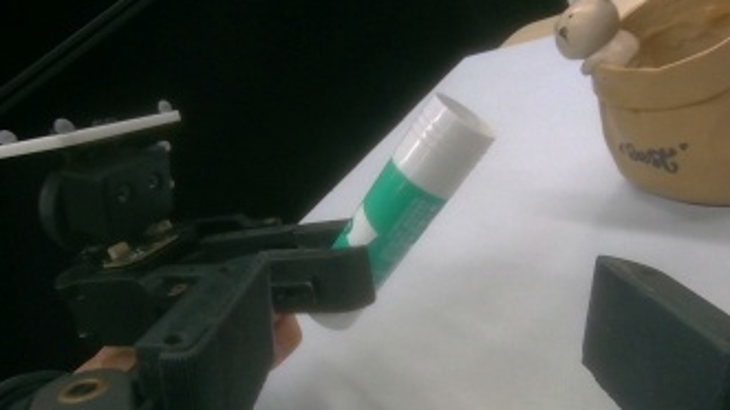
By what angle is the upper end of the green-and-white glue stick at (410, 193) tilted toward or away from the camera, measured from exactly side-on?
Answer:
15 degrees toward.
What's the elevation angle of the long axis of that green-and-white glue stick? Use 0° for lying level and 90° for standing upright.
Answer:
22 degrees.
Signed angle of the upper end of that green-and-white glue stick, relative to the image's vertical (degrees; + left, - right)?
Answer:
-35
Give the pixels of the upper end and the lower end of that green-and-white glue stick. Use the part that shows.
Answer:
(469, 111) and (355, 272)
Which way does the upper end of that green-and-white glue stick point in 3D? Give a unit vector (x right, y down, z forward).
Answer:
x=0.53, y=-0.78, z=-0.32
